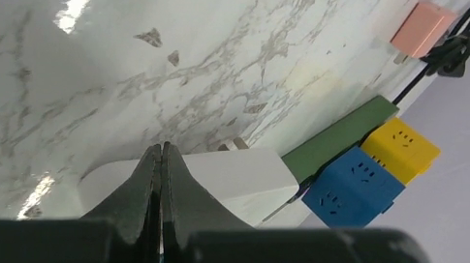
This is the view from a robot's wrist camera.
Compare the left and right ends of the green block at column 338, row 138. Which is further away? the right end
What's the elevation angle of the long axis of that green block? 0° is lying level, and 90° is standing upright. 0°
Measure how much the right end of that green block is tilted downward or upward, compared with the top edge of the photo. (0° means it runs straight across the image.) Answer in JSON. {"direction": "up", "degrees": 35}
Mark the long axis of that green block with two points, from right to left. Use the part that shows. column 391, row 100 and column 289, row 172
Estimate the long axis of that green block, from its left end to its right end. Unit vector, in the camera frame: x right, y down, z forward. (0.67, -0.37, 0.64)
